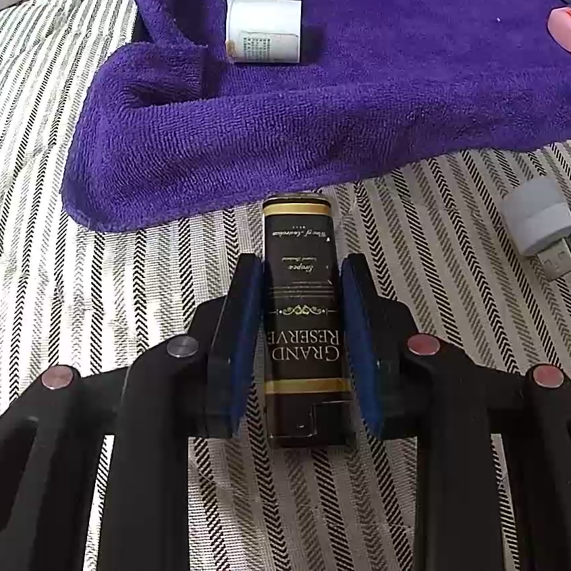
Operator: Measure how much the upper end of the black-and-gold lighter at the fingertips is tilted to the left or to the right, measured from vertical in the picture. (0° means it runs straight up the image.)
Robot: 2° left
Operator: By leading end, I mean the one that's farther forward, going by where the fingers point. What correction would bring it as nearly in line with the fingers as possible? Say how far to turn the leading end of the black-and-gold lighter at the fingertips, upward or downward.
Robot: turn it 40° down
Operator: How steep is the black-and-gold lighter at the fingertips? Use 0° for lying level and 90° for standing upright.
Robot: 4°
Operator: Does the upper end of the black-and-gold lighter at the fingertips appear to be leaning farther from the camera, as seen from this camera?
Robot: yes
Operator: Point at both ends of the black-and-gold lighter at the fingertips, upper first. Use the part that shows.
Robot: (300,193) and (307,449)
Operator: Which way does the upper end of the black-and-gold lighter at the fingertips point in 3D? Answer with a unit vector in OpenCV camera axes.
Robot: x=-0.01, y=-0.96, z=0.30
